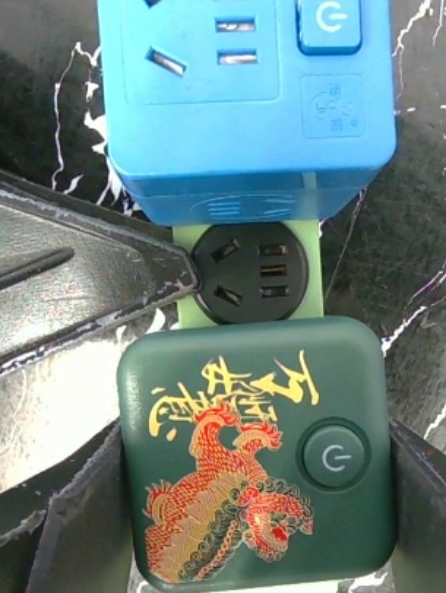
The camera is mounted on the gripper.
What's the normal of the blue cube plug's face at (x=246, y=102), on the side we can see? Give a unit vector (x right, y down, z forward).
(-0.08, 0.03, -1.00)
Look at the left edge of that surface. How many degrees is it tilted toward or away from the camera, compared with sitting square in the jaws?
0°
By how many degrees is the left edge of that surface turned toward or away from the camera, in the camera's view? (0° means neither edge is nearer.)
away from the camera by 2°
